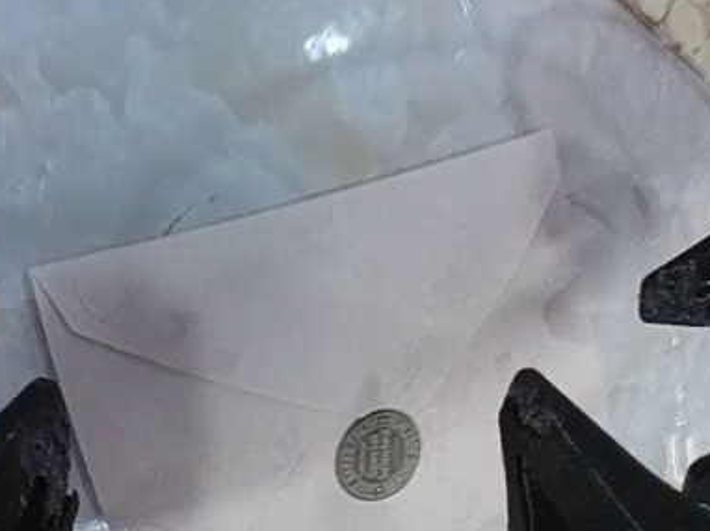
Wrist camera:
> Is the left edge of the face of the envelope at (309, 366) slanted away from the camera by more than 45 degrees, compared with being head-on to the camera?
no
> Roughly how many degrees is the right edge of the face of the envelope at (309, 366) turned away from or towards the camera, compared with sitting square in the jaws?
23 degrees away from the camera
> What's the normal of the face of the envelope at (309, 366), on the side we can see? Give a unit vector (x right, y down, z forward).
(0.49, 0.00, -0.87)
